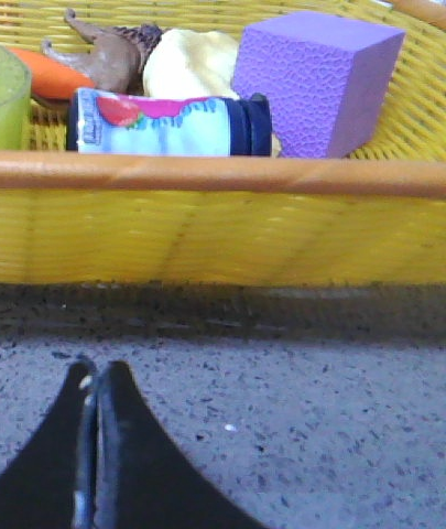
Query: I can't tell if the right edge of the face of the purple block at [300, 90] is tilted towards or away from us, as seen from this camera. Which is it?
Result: towards us
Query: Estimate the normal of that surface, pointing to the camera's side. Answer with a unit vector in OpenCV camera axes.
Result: [-0.53, 0.35, -0.77]
